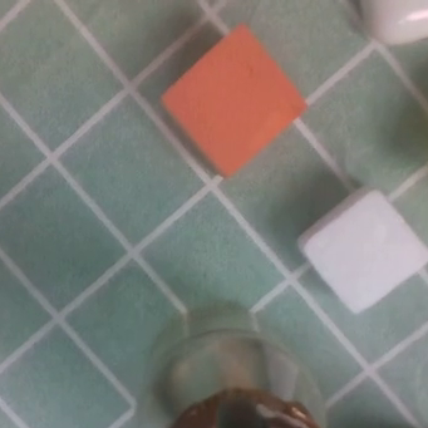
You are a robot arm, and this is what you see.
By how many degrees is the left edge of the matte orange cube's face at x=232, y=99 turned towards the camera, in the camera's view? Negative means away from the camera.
4
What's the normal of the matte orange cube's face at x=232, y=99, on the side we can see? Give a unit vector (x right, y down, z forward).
[0.04, 0.06, -1.00]
